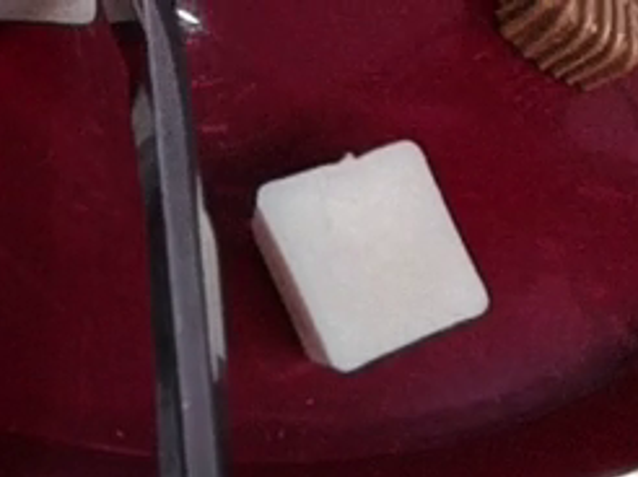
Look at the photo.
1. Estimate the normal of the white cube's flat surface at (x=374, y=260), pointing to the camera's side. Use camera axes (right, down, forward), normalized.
x=0.31, y=-0.17, z=-0.93
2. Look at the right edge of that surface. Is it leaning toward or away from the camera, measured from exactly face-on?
Away
